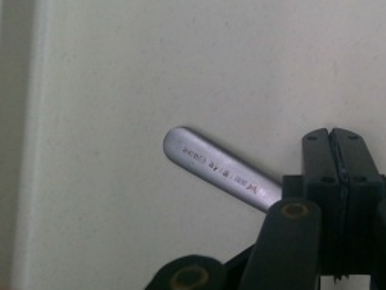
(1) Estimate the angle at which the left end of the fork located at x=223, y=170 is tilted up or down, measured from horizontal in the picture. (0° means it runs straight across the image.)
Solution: 31° up
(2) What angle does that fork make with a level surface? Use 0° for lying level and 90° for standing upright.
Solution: 0°
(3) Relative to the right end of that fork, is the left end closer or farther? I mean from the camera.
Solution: Farther
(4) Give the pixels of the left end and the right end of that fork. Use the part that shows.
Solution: x=165, y=136 and x=278, y=203
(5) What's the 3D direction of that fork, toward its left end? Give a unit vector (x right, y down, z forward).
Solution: [-0.79, -0.49, 0.37]
